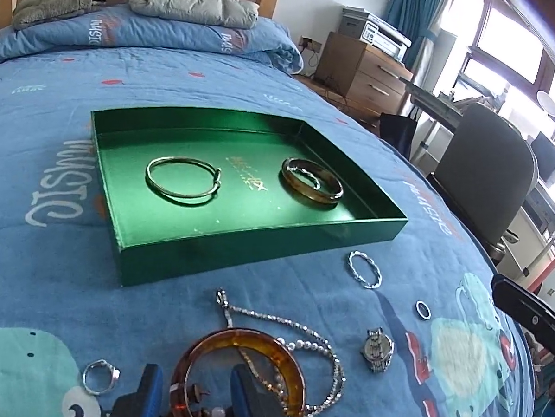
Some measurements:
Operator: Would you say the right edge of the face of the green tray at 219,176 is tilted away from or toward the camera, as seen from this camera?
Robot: Away.
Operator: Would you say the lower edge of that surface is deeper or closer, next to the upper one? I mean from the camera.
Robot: Closer.
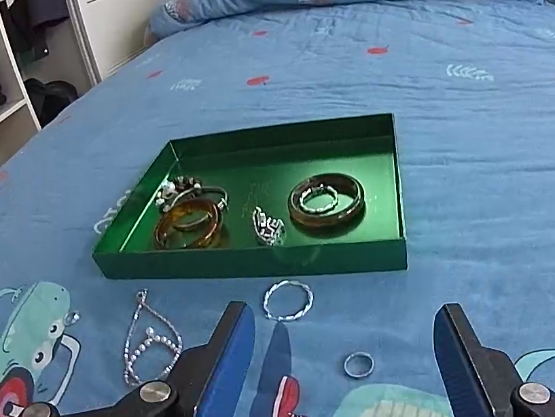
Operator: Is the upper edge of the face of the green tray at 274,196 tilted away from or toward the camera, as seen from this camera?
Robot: Away.
